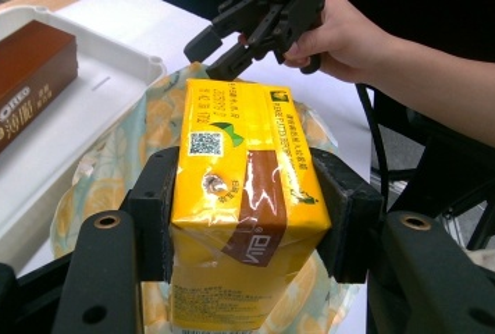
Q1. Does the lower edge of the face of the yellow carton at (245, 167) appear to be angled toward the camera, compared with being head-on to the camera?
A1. Yep

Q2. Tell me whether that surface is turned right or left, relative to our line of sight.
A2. Right

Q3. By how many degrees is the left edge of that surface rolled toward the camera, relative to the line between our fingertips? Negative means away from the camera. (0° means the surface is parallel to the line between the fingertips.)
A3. 4

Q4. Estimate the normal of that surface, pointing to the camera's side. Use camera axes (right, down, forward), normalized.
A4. x=0.17, y=-0.63, z=-0.75

